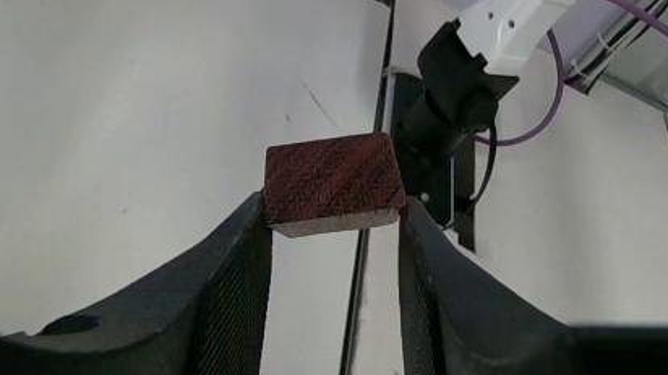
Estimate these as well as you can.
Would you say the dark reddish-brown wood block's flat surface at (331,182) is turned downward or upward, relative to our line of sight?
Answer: Up.
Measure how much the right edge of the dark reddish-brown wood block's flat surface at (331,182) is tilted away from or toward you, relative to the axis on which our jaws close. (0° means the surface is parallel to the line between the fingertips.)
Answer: 6 deg toward.
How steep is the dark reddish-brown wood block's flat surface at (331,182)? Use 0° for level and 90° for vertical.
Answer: 34 deg.
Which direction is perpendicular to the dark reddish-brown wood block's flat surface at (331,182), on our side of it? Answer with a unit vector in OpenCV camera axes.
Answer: (-0.12, -0.78, -0.62)
